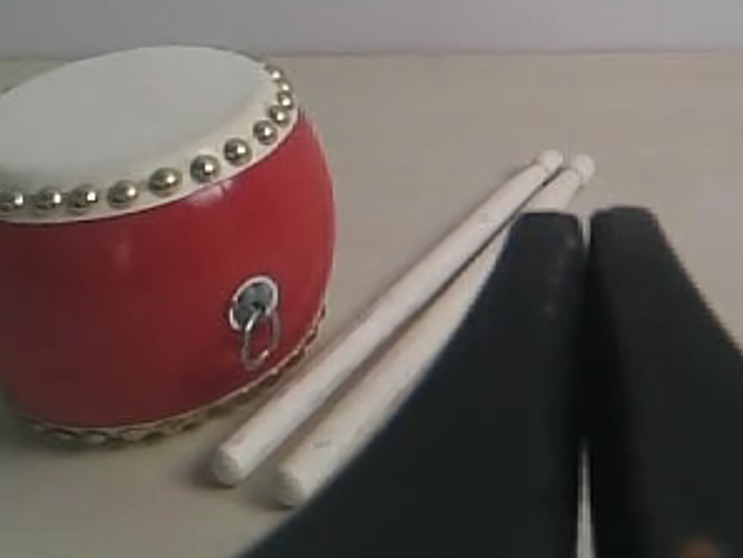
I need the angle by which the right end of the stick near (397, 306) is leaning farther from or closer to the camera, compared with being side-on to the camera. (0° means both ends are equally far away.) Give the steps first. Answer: Ends: right (558, 153); left (216, 478)
Axis, left to right (right, down, forward): x=0.59, y=-0.51, z=0.62
Result: farther by 40°
